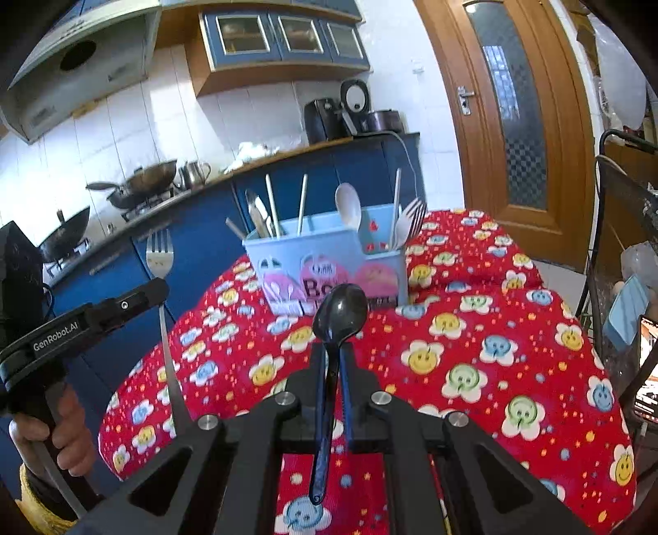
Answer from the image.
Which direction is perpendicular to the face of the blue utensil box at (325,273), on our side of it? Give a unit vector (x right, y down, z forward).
(-0.19, 0.51, -0.84)
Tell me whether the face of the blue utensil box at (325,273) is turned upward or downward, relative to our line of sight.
Down
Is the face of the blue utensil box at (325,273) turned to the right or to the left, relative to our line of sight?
Left
